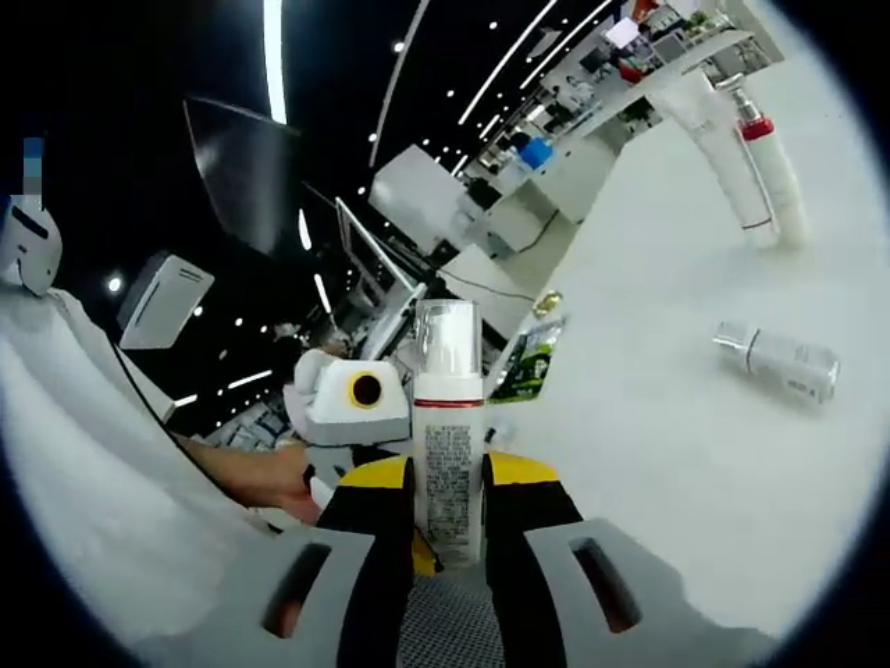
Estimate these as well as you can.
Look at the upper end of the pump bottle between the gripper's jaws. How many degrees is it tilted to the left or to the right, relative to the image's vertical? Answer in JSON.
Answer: {"direction": "left", "degrees": 1}
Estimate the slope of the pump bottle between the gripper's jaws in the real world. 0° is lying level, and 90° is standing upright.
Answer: 40 degrees
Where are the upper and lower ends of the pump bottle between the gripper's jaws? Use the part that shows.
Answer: x=447, y=299 and x=451, y=568
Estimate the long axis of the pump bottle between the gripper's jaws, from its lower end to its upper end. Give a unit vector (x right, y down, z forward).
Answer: [-0.02, -1.00, 0.02]
